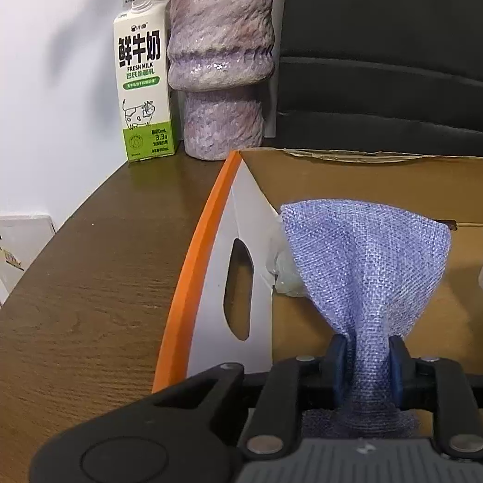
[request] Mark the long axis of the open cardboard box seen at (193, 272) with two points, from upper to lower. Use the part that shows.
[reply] (235, 153) and (165, 395)
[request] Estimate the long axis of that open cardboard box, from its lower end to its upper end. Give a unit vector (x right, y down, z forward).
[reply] [0.11, -0.59, 0.80]
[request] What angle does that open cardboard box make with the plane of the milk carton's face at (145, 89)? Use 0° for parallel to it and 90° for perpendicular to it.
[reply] 82 degrees.
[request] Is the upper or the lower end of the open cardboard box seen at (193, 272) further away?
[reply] The upper end.
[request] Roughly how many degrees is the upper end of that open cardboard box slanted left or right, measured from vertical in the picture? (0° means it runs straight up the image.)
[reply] 16 degrees right.
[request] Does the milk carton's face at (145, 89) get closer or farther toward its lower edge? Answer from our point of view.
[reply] Farther.
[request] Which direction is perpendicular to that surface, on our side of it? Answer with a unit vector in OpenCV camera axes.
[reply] [0.02, 0.56, -0.83]
